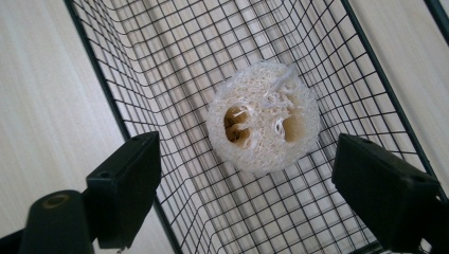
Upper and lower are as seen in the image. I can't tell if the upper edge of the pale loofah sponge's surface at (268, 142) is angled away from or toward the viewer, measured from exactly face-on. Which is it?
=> toward
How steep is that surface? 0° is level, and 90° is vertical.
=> 13 degrees
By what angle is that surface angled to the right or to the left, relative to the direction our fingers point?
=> 3 degrees left
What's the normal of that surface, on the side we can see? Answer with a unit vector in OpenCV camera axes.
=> (-0.04, 0.19, -0.98)
